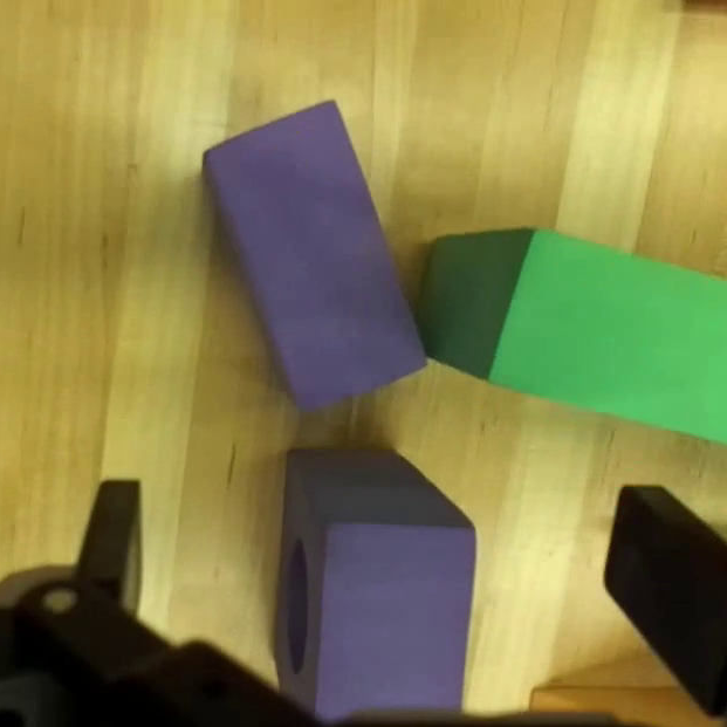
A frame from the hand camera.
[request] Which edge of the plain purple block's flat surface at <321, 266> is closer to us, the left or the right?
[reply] left
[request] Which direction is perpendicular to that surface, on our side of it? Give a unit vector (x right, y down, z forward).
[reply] x=0.20, y=0.12, z=-0.97
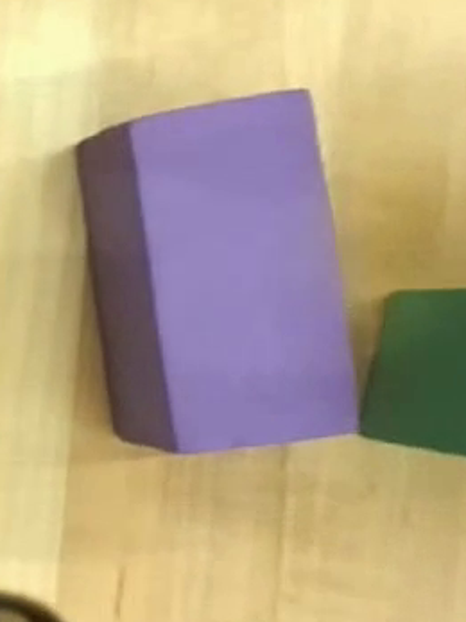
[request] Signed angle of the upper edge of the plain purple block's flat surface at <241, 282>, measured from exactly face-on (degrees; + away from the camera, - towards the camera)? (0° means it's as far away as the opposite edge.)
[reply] 0
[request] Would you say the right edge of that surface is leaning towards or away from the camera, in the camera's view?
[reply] away
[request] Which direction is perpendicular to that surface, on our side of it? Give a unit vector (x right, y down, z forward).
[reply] x=0.38, y=0.03, z=-0.93
